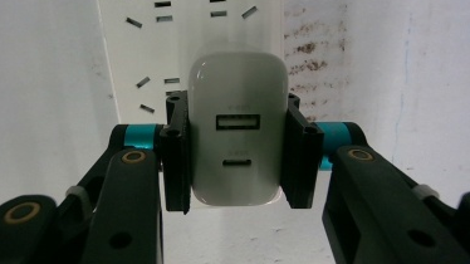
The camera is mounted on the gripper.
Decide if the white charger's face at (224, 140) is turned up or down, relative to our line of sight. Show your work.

Normal (right, down, forward): x=0.10, y=0.31, z=-0.94
Result: down

